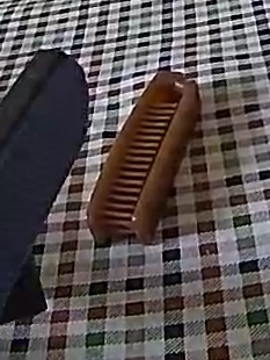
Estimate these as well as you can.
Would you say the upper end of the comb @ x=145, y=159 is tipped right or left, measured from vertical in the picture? Right.
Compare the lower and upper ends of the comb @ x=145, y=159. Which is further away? The upper end.
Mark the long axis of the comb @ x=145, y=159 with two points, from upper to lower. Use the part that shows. x=184, y=73 and x=106, y=246
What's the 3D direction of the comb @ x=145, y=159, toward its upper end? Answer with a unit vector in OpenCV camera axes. [0.32, -0.68, 0.67]
